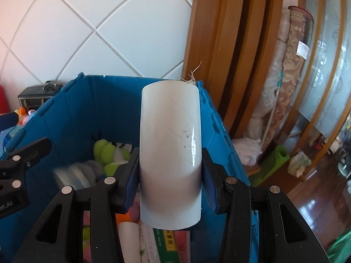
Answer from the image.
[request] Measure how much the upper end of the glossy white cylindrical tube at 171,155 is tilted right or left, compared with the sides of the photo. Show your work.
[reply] Ends: upper 171,80; lower 170,229
Result: 0°
